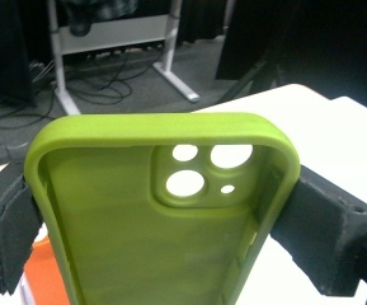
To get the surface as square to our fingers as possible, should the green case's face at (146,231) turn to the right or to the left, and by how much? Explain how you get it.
Normal (right, down, forward): x=0.21, y=0.51, z=-0.84
Fingers: x=-0.19, y=-0.30, z=0.94
Result: turn it to the left by 2 deg
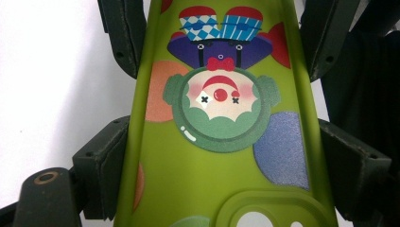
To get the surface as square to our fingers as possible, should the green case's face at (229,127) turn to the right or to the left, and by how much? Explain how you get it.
Normal (right, down, forward): x=-0.03, y=-0.36, z=-0.93
Fingers: x=0.00, y=-0.30, z=0.95
Result: turn it to the right by 2 deg
